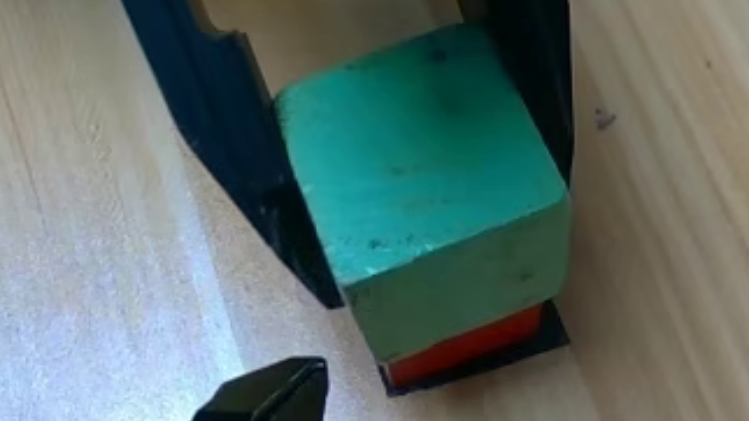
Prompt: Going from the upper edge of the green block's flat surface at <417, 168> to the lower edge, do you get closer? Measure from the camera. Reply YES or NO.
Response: YES

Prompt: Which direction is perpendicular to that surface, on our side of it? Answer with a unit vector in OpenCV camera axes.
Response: [-0.13, -0.51, -0.85]

